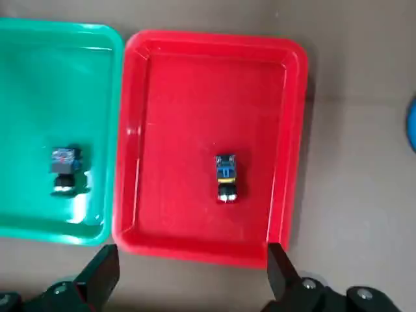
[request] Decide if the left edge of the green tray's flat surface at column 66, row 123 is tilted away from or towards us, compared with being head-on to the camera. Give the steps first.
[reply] Normal (right, down, forward): x=-0.07, y=0.05, z=-1.00
Result: away
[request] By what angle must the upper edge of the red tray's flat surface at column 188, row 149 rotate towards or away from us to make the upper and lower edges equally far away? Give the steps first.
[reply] Normal (right, down, forward): x=-0.06, y=0.05, z=-1.00
Result: turn it 1° away from us
